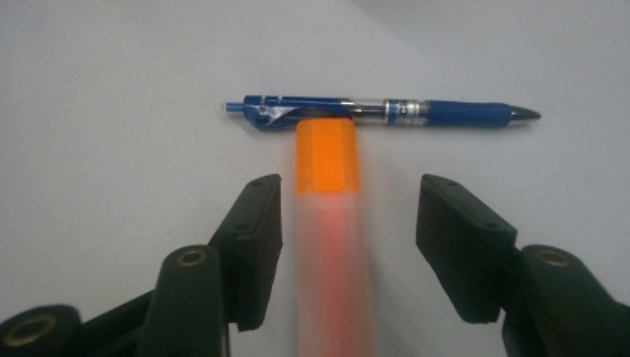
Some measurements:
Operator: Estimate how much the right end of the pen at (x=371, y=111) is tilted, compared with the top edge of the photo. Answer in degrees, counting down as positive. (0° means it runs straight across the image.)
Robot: 2
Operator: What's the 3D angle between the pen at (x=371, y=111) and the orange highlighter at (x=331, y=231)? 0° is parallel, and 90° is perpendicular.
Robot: 87 degrees
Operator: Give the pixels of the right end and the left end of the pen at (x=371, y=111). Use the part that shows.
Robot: (x=540, y=116) and (x=225, y=108)
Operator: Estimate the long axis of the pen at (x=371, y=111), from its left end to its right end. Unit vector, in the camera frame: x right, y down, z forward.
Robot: x=1.00, y=0.03, z=-0.01
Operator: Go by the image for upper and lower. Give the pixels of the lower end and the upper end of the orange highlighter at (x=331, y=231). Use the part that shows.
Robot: (x=335, y=356) and (x=327, y=118)
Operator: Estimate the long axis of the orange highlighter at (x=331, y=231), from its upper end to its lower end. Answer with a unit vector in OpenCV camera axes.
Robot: x=0.02, y=0.94, z=-0.33
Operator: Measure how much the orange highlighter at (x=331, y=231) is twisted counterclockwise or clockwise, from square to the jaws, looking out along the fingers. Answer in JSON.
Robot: {"direction": "counterclockwise", "degrees": 1}
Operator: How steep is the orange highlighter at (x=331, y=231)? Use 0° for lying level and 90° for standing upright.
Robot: 5 degrees
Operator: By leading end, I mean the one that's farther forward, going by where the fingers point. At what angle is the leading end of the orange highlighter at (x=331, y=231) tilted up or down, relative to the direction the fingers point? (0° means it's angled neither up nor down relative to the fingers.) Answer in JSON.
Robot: {"direction": "up", "degrees": 53}
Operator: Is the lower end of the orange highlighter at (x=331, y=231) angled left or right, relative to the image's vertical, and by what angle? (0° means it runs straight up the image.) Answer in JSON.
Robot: {"direction": "right", "degrees": 2}
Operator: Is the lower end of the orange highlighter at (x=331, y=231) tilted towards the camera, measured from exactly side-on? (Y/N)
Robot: Y
